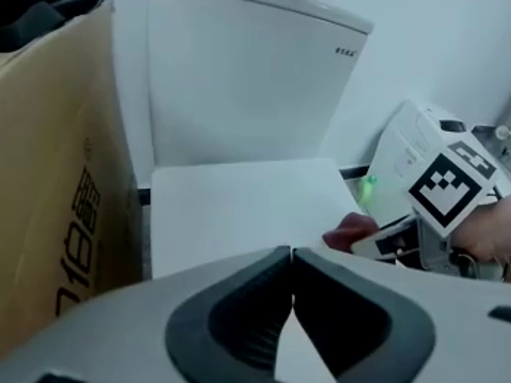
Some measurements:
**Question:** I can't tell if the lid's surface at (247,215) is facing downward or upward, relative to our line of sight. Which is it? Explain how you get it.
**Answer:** Normal (right, down, forward): (0.22, -0.51, -0.83)
Result: up

